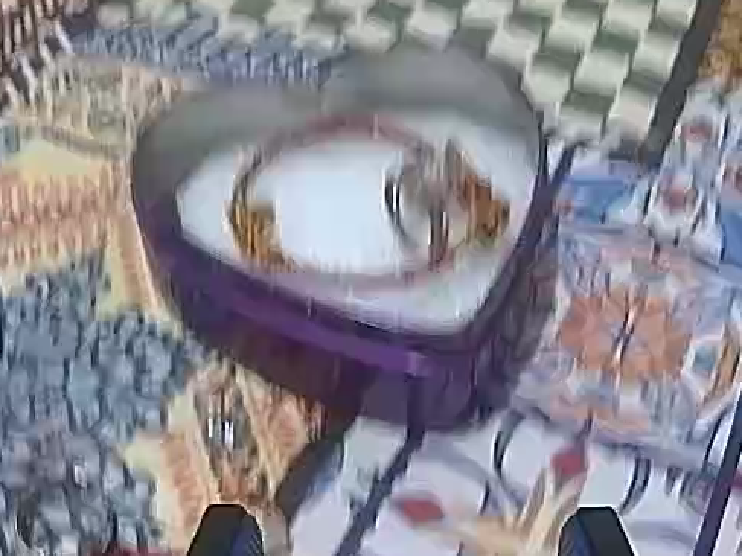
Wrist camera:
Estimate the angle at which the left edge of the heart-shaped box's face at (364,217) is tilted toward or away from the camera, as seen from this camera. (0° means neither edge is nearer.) 4° away from the camera
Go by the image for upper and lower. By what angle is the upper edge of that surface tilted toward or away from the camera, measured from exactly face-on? 44° away from the camera
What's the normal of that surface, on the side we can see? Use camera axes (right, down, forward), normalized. (-0.04, -0.65, -0.76)
